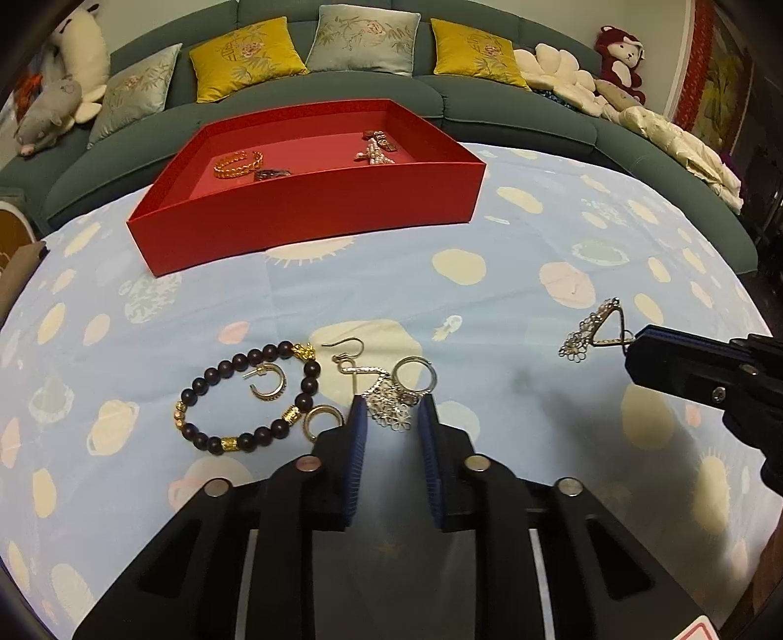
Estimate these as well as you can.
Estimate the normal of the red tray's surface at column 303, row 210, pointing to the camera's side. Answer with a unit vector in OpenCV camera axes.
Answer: (0.28, 0.78, -0.56)
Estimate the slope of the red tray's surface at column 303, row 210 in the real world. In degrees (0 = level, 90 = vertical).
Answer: 89°
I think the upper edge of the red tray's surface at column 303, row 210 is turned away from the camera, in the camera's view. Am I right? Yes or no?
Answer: no
